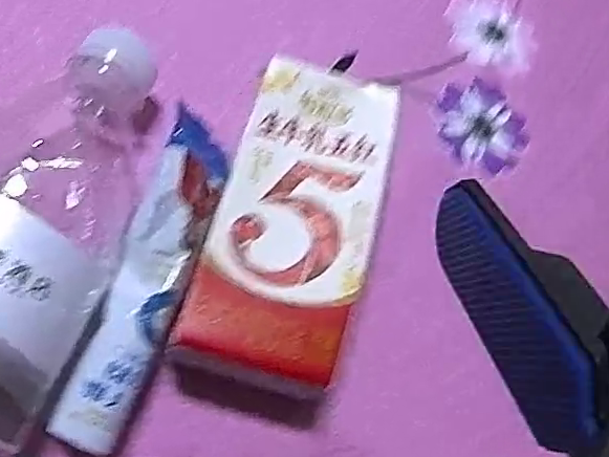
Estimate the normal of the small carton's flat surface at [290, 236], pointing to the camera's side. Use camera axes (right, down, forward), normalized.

(0.22, -0.35, -0.91)

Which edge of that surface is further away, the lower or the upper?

upper

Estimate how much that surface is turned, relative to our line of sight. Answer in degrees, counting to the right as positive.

12

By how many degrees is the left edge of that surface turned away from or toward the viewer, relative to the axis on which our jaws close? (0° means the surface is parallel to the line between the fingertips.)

1 degree toward

